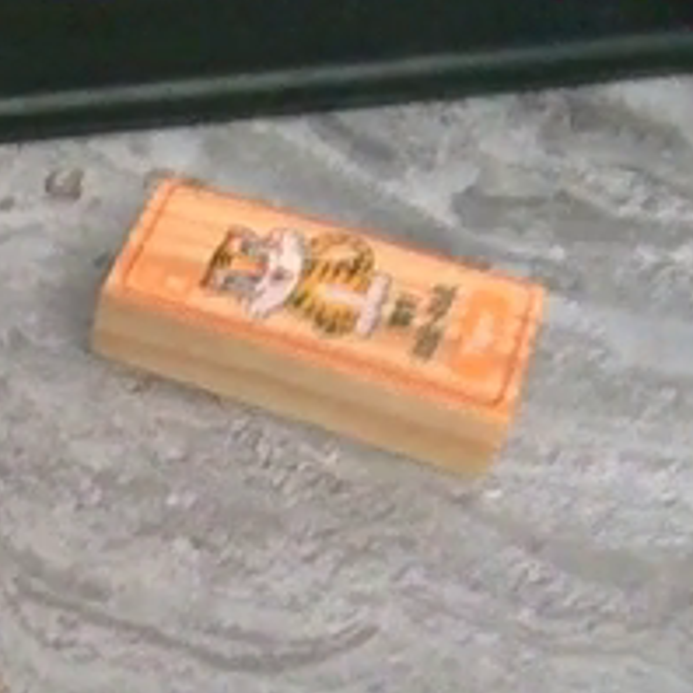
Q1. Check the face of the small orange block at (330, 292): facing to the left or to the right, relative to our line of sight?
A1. to the right

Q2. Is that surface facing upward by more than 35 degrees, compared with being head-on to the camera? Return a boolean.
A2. true

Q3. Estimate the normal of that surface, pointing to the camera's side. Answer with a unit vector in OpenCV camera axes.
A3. (0.22, -0.65, -0.73)

